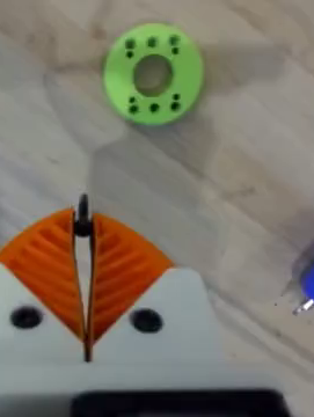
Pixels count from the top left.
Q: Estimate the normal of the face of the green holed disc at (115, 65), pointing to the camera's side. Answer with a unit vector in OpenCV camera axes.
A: (0.10, 0.34, -0.93)
